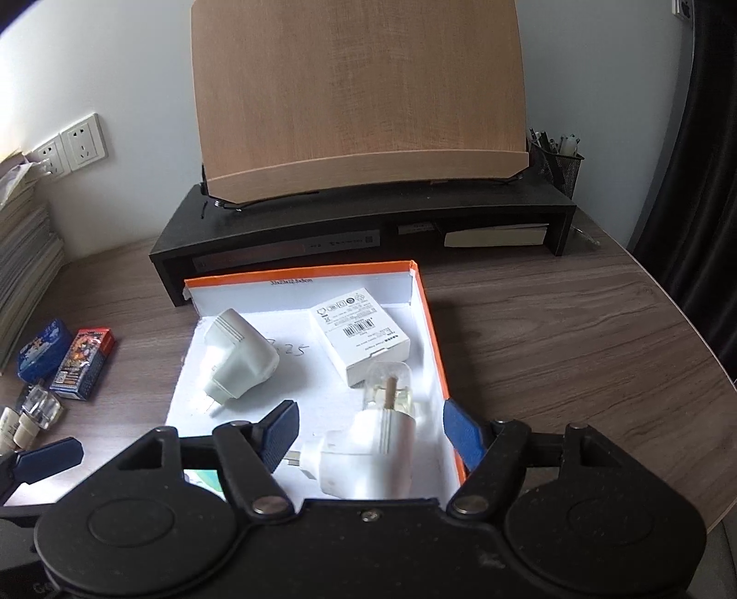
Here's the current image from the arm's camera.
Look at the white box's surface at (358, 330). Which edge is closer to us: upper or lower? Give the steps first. Normal (right, down, forward): x=-0.02, y=-0.75, z=-0.67
Result: The lower edge
